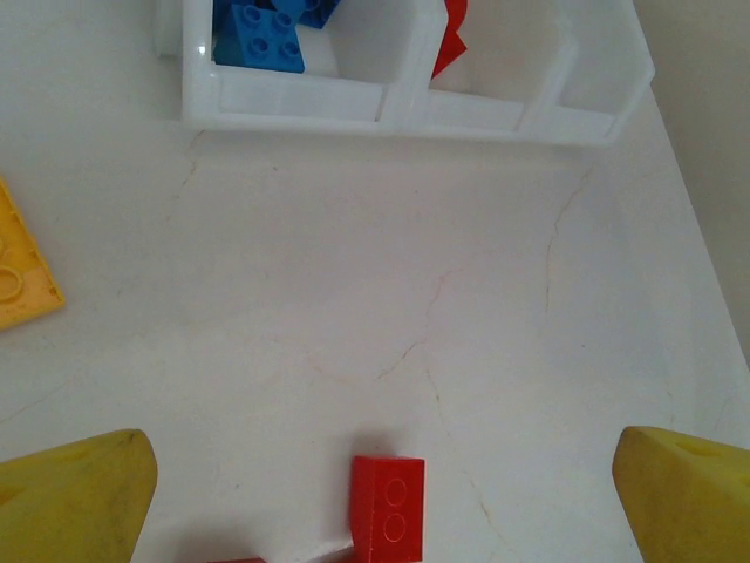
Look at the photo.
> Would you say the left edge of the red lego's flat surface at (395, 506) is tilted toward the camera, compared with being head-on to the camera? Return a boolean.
true
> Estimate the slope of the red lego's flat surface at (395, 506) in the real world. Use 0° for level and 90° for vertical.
4 deg
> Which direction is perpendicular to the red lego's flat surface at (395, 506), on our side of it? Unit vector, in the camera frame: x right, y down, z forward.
x=0.46, y=-0.21, z=-0.86
